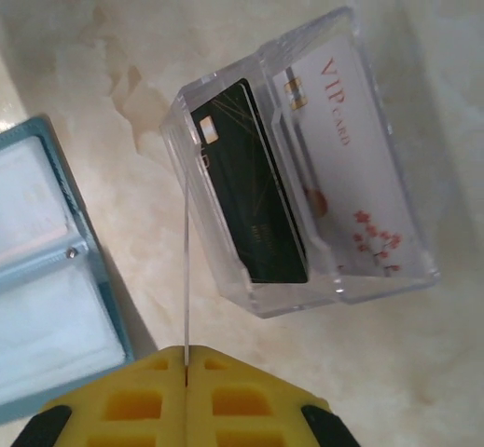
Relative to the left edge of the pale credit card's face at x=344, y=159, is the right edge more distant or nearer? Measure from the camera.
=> Nearer.
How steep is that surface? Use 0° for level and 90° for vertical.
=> 55°.
